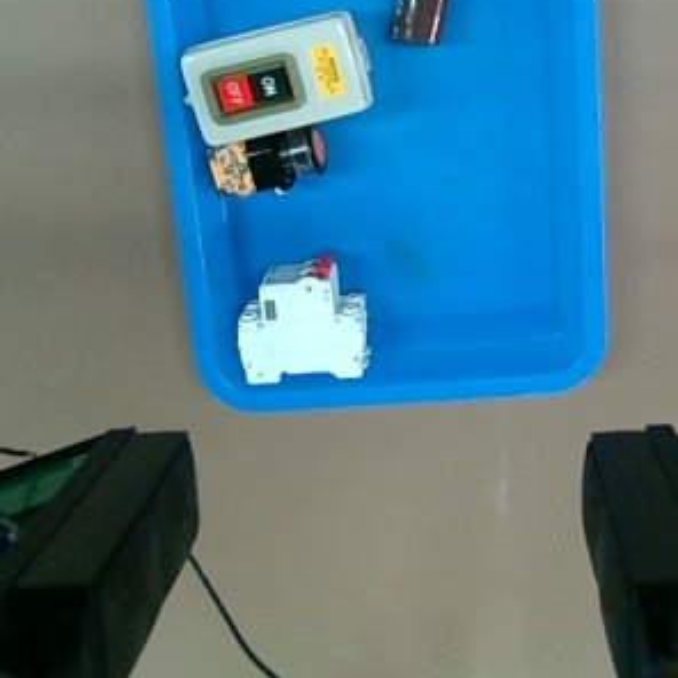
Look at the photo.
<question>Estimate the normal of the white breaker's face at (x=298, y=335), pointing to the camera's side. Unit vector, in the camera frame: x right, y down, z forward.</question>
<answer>(-0.05, 0.37, -0.93)</answer>
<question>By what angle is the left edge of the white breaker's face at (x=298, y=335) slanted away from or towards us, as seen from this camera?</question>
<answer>Away by 5 degrees.</answer>
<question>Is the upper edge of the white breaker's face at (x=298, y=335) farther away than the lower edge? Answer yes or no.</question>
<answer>No.</answer>
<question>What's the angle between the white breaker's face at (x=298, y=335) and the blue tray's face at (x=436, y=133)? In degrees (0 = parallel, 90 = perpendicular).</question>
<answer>5 degrees.</answer>
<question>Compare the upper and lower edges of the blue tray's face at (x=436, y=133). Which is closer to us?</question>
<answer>Upper.</answer>
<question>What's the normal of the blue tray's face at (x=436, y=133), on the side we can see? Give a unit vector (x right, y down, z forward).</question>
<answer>(-0.11, 0.43, -0.90)</answer>
